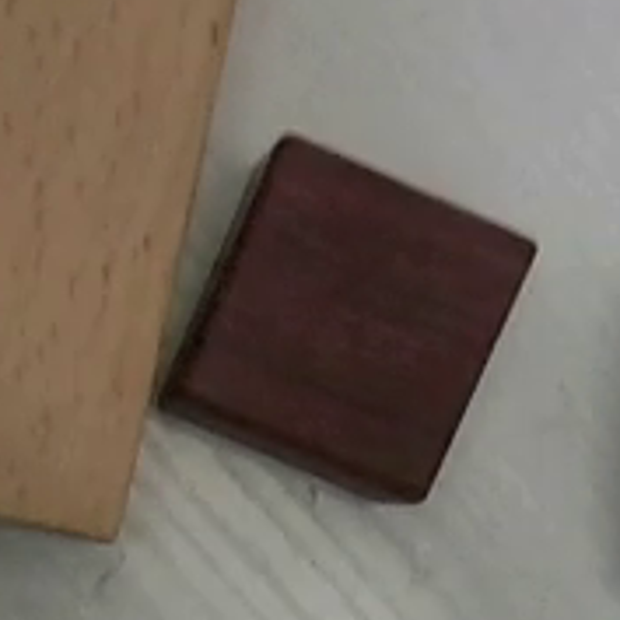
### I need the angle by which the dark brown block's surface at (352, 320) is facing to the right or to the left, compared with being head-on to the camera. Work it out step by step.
Normal (right, down, forward): [0.22, -0.09, -0.97]
Result: 15° to the right.

